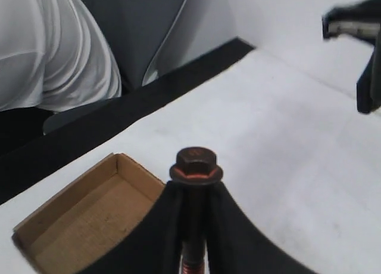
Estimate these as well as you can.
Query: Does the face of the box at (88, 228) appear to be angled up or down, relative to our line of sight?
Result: Up
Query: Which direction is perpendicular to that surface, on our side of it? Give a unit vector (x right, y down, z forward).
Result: (0.25, -0.68, -0.69)
